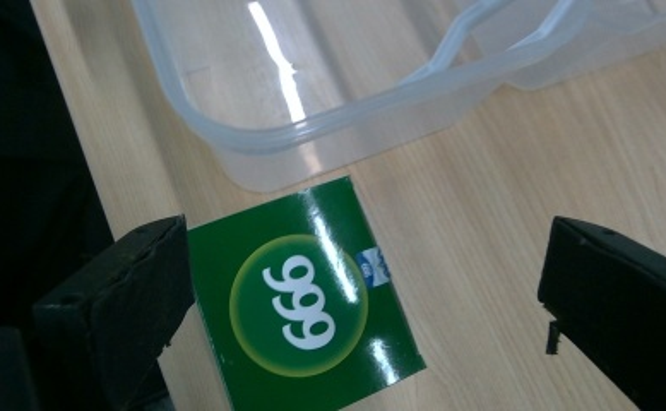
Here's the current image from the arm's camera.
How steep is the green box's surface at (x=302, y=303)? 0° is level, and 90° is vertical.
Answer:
1 degree
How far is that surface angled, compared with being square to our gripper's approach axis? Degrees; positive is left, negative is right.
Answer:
-6
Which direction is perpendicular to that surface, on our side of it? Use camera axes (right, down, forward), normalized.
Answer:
x=0.10, y=-0.21, z=-0.97
